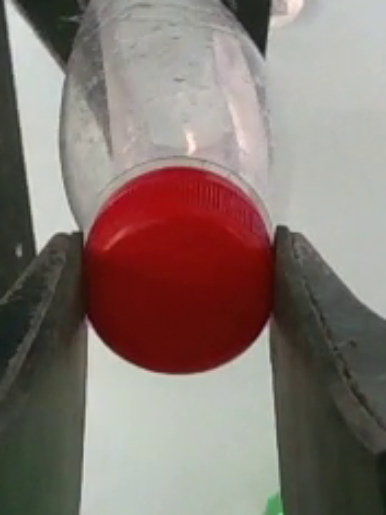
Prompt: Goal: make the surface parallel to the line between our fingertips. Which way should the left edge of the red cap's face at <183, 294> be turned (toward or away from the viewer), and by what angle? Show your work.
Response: Normal (right, down, forward): (0.05, 0.39, -0.92)
Line between the fingertips: (1.00, -0.01, 0.00)
Result: Turn it away from the viewer by 3 degrees.

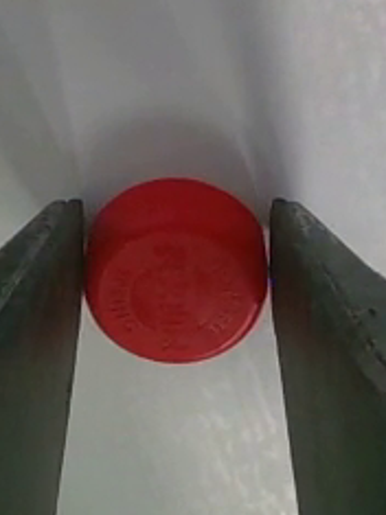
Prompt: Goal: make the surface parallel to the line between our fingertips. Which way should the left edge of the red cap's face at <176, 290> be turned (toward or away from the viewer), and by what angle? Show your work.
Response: Normal (right, down, forward): (0.01, 0.52, -0.85)
Line between the fingertips: (1.00, -0.01, 0.01)
Result: 0 degrees.

